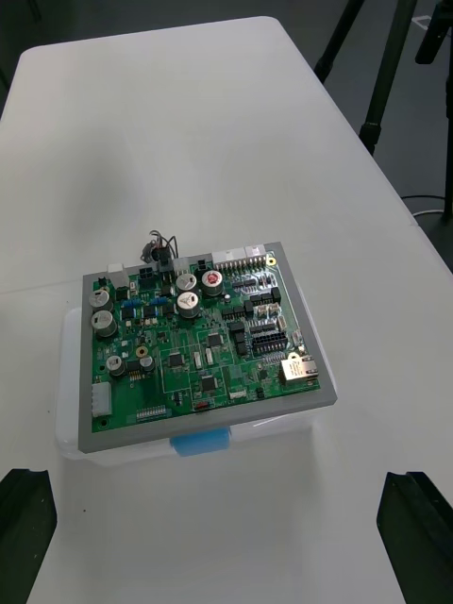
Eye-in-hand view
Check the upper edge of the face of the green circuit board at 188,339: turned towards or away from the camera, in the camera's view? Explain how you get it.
Normal (right, down, forward): x=-0.04, y=-0.54, z=-0.84
Result: away
